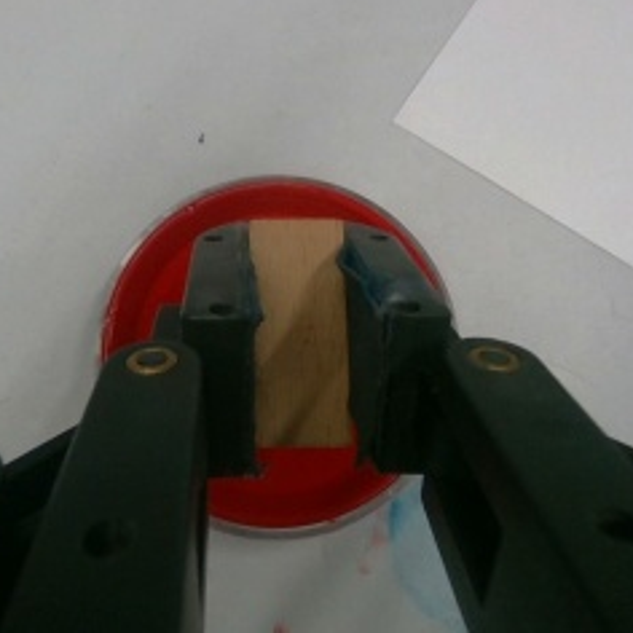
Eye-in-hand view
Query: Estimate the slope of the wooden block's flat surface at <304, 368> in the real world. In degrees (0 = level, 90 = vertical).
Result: 12 degrees
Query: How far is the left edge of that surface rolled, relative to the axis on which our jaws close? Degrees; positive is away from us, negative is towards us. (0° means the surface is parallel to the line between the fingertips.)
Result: -3
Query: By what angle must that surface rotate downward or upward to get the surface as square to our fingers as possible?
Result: Turn it down by 17 degrees
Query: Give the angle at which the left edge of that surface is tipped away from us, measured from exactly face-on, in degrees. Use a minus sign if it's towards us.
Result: -7
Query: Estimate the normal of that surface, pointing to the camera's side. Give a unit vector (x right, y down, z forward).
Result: (0.15, 0.02, -0.99)
